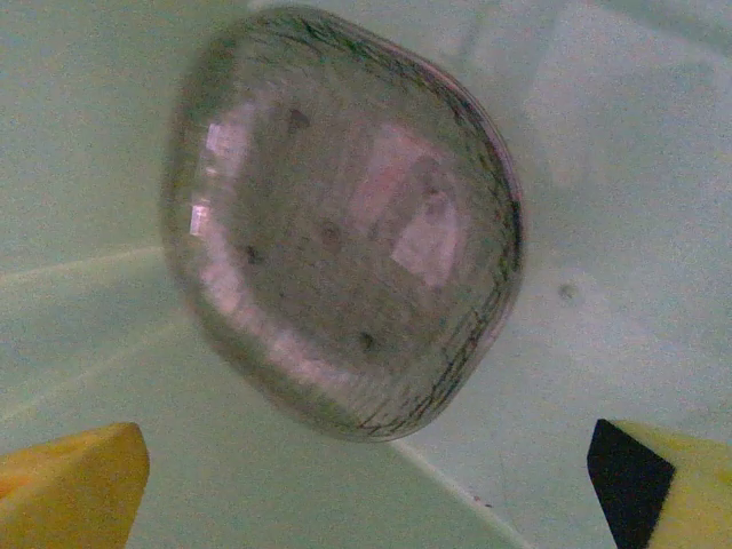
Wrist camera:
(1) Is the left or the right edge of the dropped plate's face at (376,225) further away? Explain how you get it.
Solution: Normal (right, down, forward): [-0.47, 0.27, -0.84]
Result: The left edge.
